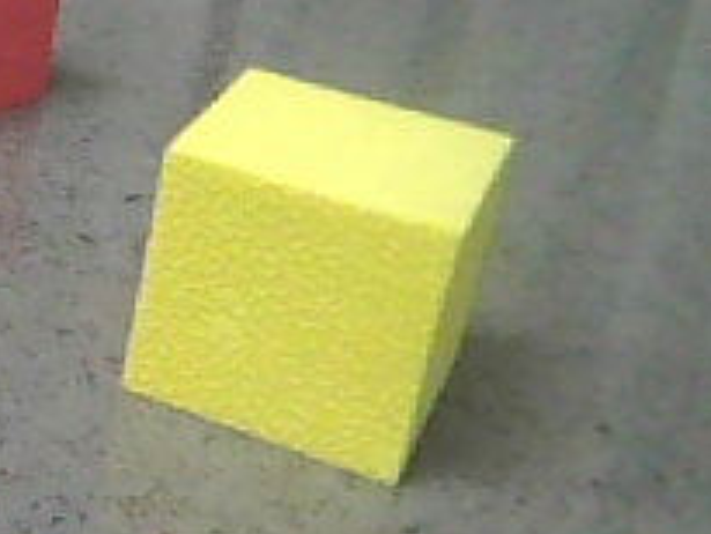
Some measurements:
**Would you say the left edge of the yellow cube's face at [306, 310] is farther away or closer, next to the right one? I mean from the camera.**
Farther away

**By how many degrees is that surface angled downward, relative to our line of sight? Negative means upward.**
24

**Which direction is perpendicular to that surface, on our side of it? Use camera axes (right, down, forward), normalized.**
x=-0.24, y=0.38, z=-0.90

